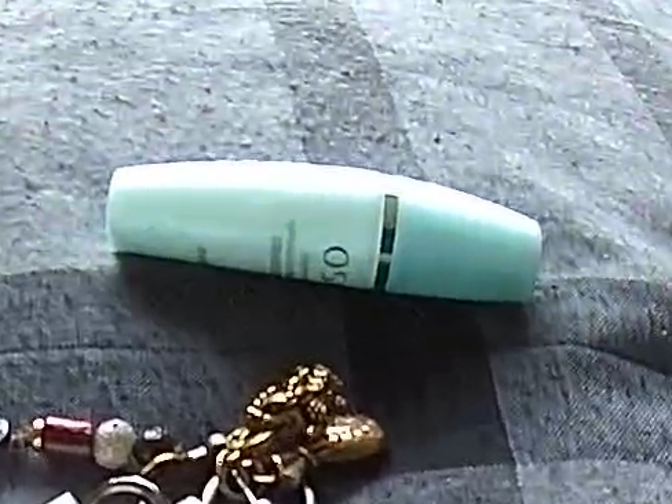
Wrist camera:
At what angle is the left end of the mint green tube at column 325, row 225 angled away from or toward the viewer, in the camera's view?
away from the viewer by 2 deg

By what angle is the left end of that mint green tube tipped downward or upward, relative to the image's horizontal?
upward by 7 deg

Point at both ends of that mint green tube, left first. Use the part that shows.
column 107, row 211 and column 539, row 264

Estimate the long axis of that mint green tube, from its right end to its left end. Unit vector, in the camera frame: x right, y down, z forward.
[-0.99, -0.11, 0.02]

